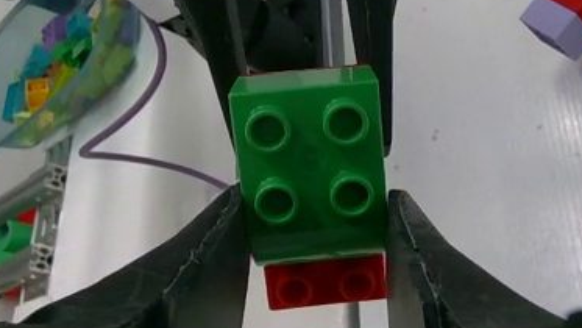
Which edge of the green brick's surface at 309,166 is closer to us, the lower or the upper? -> upper
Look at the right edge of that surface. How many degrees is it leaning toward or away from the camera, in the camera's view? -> toward by 1°
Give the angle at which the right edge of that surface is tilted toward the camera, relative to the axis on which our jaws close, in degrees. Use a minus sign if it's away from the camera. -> -2
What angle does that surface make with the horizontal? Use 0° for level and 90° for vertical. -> 56°
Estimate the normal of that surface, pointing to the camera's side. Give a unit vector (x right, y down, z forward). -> x=-0.05, y=0.31, z=-0.95
